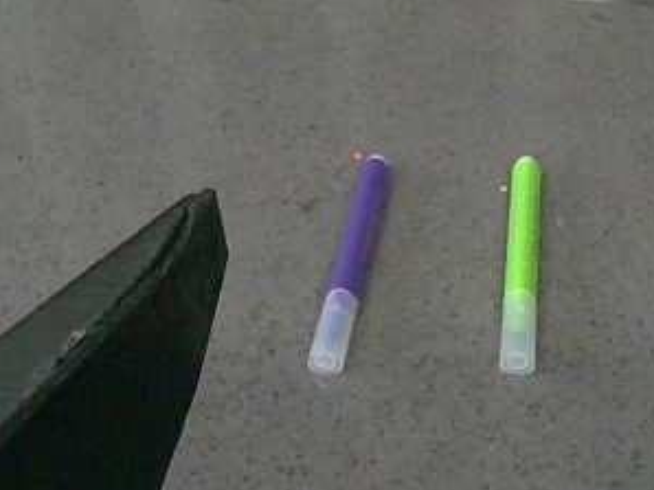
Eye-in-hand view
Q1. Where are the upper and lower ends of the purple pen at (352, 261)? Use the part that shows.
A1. (380, 155) and (323, 374)

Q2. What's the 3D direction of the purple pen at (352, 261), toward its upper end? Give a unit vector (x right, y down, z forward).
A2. [0.20, -0.71, 0.67]

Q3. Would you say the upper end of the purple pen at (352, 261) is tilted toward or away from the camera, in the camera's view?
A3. Away from the camera

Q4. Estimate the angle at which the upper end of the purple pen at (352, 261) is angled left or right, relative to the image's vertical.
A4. 15° right

